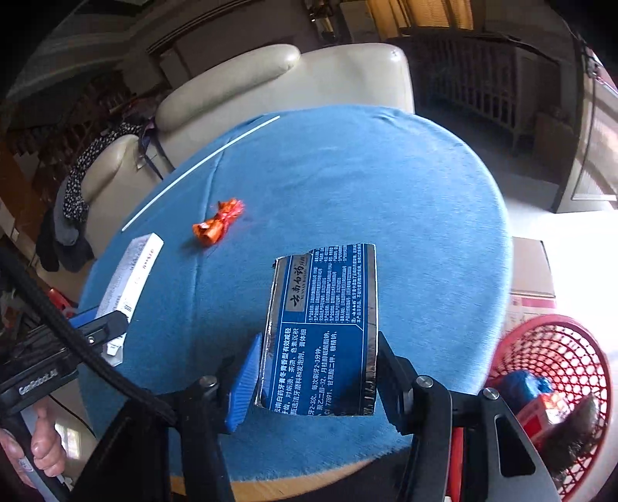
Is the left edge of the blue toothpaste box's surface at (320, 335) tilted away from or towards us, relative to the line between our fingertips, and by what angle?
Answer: 13 deg away from us
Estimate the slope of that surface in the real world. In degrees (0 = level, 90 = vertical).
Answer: 8 deg
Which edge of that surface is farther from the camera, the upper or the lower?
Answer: The upper edge
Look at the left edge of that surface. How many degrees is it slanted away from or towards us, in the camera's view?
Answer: 11 deg away from us
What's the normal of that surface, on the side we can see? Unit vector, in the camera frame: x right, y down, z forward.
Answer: x=-0.23, y=-0.55, z=-0.80
